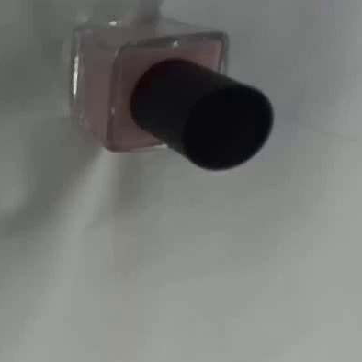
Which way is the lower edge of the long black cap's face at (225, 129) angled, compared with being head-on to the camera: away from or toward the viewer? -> away
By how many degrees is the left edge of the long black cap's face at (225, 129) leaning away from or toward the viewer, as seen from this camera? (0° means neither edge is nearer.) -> 20 degrees toward
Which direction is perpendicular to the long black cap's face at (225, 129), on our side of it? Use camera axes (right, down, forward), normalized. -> (0.29, 0.26, -0.92)
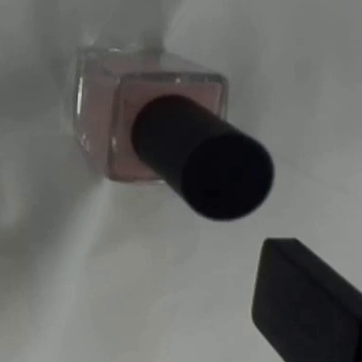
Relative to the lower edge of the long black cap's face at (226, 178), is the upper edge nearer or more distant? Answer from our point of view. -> nearer
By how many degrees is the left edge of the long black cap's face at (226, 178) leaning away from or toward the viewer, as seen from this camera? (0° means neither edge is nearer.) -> 18 degrees toward
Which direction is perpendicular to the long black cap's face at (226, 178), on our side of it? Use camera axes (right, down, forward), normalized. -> (0.25, 0.25, -0.94)
